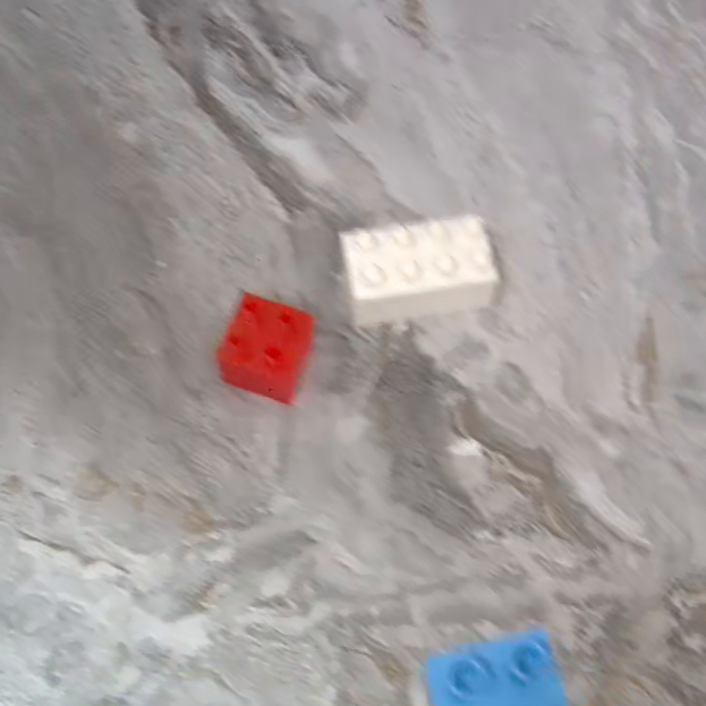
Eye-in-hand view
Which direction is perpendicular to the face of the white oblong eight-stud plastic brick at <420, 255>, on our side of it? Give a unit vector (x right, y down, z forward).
[-0.04, -0.53, -0.84]
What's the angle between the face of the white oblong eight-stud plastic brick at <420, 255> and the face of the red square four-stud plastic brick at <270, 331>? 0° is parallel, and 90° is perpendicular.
4°
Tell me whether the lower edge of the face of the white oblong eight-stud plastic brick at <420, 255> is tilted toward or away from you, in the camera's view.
toward me
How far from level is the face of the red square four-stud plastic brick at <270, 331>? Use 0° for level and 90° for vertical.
4°
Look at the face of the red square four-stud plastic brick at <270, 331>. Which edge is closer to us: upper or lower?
the lower edge
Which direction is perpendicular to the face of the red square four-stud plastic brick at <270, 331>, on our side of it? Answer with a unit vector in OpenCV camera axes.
[0.00, -0.49, -0.87]
